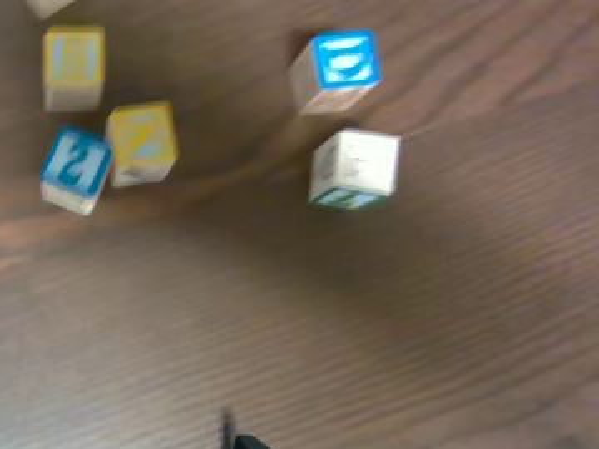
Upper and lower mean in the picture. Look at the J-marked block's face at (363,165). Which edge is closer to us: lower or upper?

lower

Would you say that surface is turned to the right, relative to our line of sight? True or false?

true

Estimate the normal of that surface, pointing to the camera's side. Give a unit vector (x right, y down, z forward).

(0.37, -0.22, -0.90)

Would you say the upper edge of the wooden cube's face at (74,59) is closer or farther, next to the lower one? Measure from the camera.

farther

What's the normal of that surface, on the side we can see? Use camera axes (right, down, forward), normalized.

(0.38, -0.20, -0.90)

